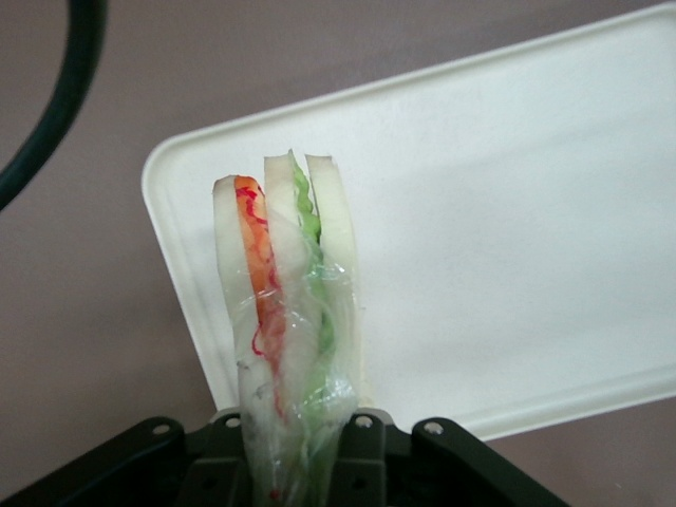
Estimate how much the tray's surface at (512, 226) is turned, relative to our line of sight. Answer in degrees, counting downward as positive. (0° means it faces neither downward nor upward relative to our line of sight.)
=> 7
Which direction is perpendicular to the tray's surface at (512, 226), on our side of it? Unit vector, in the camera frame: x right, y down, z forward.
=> x=0.01, y=0.17, z=-0.98
